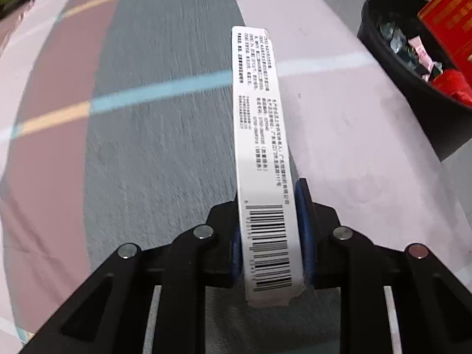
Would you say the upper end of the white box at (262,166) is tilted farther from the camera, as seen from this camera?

yes

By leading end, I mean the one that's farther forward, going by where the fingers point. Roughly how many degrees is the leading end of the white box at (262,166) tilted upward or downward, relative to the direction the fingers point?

46 degrees upward

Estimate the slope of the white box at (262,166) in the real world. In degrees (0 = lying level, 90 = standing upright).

2 degrees

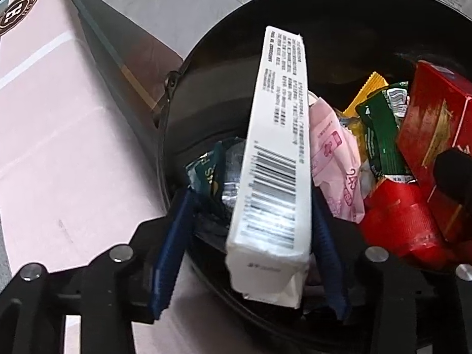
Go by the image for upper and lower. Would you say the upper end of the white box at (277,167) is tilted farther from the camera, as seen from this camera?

yes

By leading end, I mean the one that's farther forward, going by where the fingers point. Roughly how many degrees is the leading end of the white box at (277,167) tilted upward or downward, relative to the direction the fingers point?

27 degrees upward

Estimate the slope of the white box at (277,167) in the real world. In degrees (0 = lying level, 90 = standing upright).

17 degrees

